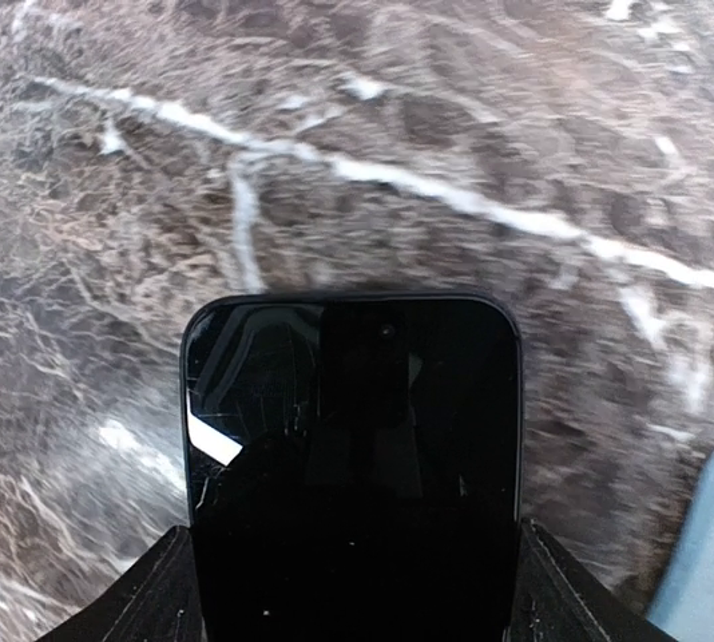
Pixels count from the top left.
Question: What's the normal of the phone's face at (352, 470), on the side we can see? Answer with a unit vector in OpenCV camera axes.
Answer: x=0.00, y=-0.11, z=-0.99

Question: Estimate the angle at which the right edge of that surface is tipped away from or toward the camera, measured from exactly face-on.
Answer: 1° toward the camera

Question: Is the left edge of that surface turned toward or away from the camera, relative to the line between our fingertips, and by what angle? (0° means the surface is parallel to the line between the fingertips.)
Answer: 0°

